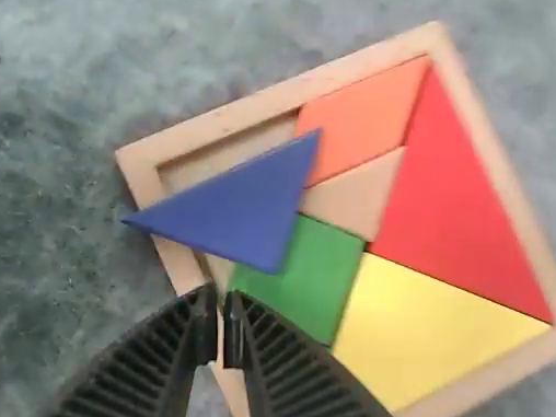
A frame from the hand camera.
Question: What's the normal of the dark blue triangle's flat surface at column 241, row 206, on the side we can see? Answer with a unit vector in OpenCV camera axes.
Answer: (0.20, -0.17, -0.97)

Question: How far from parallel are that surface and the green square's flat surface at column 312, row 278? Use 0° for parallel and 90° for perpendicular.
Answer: 8 degrees.

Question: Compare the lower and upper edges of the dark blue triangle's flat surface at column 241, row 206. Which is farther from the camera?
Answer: Upper.

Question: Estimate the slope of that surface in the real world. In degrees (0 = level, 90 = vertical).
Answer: 4 degrees.

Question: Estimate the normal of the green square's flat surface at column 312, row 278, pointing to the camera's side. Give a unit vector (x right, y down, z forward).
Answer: (0.13, -0.06, -0.99)

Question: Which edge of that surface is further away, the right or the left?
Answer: Right.

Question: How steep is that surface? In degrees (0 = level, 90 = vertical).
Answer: 6 degrees.

